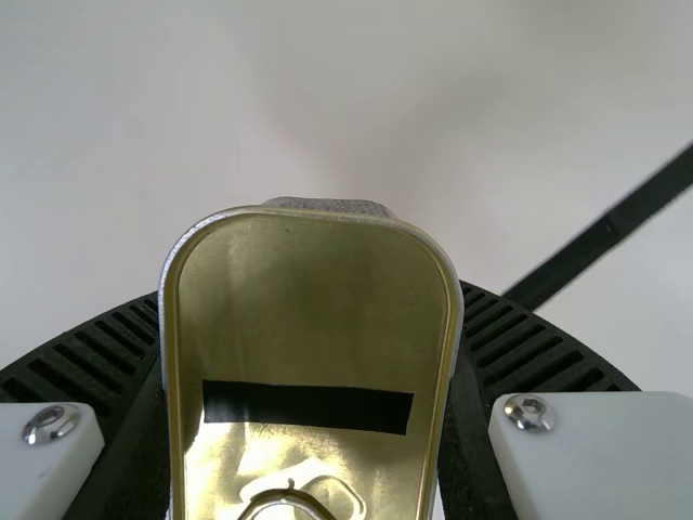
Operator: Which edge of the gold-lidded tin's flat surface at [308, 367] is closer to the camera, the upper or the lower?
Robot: The upper edge
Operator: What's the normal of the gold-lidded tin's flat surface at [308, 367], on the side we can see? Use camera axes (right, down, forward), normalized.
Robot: x=0.03, y=0.15, z=-0.99
